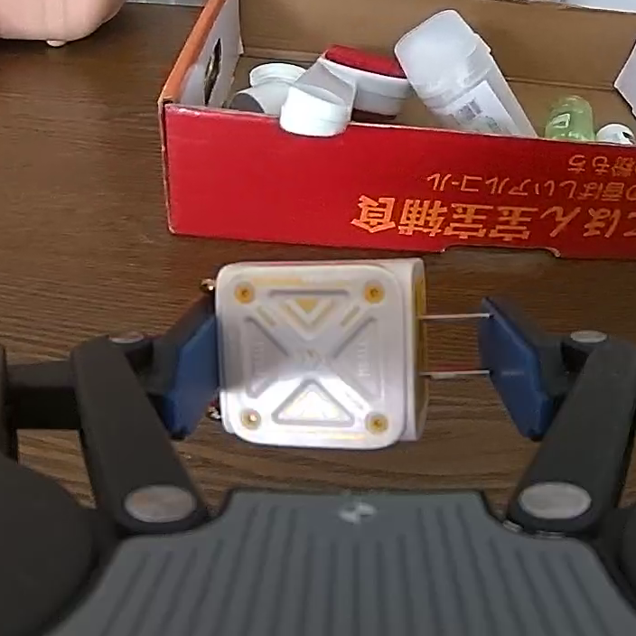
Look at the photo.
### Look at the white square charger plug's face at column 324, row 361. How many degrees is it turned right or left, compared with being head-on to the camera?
5 degrees left.

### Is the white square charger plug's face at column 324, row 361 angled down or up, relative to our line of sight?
Down.

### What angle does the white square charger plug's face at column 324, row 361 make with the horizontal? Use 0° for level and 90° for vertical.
55 degrees.

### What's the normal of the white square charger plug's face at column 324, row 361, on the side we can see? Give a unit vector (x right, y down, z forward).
(-0.10, 0.15, -0.98)

